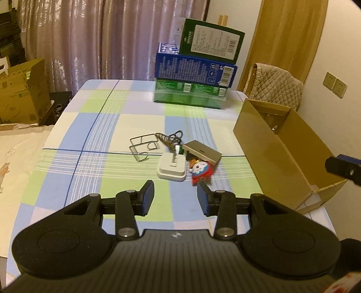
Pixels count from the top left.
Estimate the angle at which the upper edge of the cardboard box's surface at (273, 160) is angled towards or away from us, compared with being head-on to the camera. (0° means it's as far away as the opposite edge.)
Towards by 4°

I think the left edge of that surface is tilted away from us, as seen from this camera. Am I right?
Yep

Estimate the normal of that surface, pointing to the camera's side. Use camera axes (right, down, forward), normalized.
[-0.98, 0.01, -0.18]

